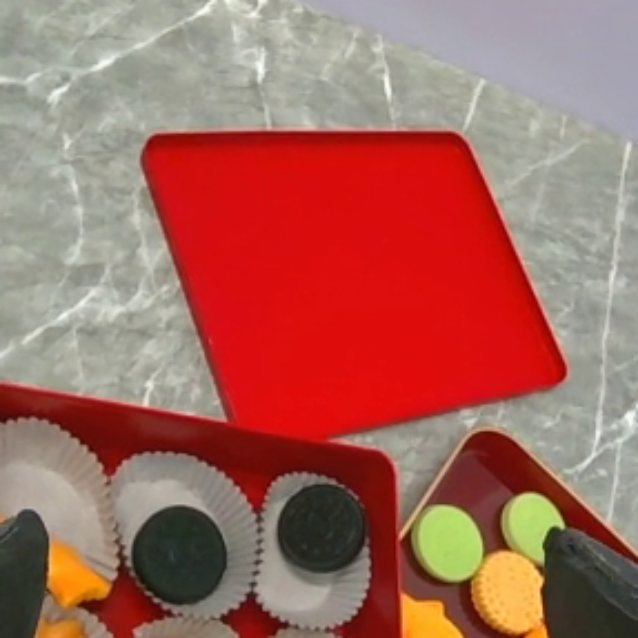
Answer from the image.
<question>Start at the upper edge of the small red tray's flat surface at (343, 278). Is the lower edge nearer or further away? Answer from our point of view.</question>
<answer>nearer</answer>
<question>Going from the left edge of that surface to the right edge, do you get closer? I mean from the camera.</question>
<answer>no</answer>
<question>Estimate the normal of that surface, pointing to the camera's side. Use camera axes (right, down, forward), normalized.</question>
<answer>[0.42, -0.46, -0.79]</answer>
